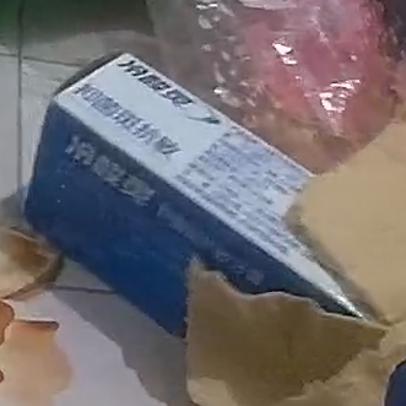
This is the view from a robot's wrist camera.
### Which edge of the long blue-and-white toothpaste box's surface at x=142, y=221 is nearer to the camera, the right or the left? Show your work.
Normal (right, down, forward): (-0.53, 0.50, -0.68)
Result: Right.

